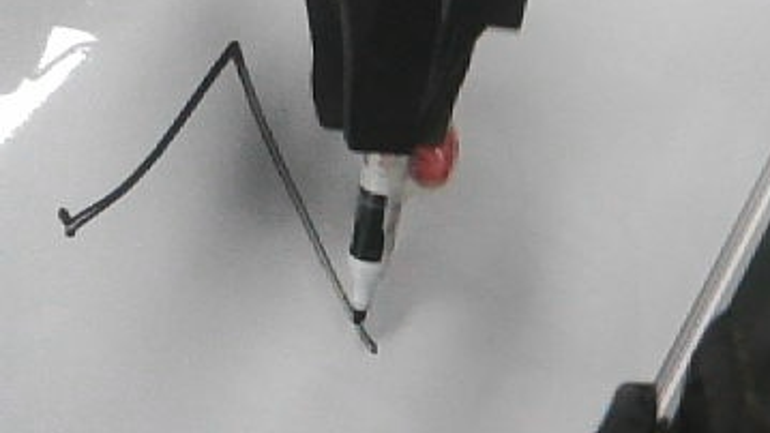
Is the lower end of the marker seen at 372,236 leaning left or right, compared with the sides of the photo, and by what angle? left by 11°
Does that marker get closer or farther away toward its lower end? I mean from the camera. farther away
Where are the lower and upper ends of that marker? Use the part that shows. 355,322 and 389,152
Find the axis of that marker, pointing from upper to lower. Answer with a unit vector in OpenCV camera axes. (-0.15, 0.79, 0.60)
